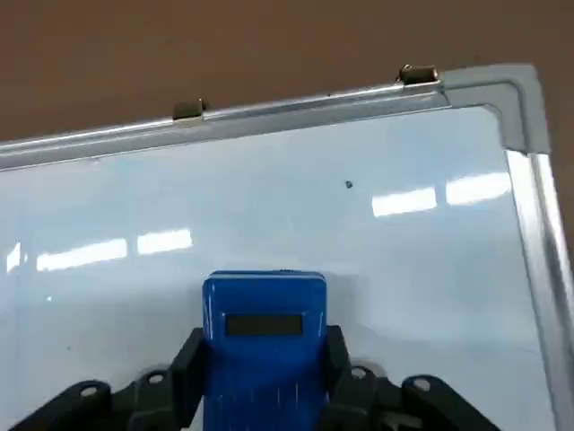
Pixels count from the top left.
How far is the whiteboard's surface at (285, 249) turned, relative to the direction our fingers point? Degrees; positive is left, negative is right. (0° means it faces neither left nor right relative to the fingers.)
7
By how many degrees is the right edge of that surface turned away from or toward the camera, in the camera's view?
toward by 7 degrees
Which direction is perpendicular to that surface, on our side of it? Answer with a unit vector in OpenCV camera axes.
x=-0.13, y=-0.11, z=-0.99
